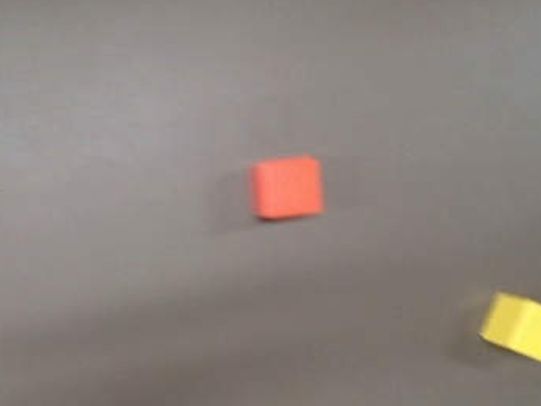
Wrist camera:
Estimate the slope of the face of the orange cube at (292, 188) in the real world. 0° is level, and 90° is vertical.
2°
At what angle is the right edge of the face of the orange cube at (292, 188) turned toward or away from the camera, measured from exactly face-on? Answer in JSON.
{"direction": "away", "degrees": 15}
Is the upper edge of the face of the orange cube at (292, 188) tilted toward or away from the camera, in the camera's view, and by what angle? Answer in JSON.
{"direction": "toward", "degrees": 1}
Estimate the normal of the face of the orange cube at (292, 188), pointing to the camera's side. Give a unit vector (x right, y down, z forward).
[0.23, 0.04, -0.97]
